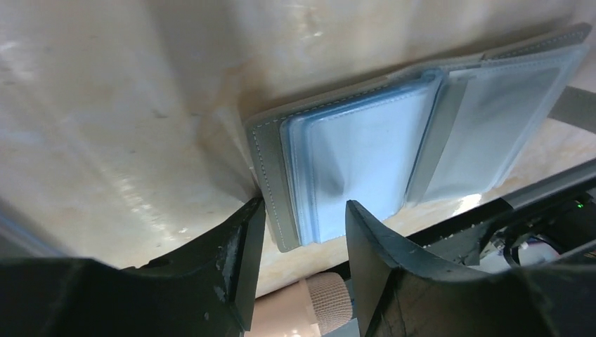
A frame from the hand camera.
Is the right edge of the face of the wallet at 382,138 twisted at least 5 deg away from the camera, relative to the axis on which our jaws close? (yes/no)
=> Yes
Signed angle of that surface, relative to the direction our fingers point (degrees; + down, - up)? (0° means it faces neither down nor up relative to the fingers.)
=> -5
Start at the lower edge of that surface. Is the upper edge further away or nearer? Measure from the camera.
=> Nearer
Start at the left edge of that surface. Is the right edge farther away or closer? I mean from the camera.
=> Farther away
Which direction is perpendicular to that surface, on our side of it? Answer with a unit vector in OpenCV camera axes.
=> x=0.26, y=0.68, z=-0.69
